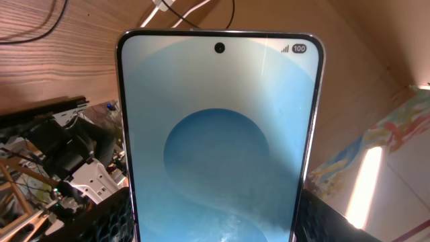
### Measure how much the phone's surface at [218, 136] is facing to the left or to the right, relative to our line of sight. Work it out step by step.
Normal (right, down, forward): (-0.01, 0.31, -0.95)
Result: 0°

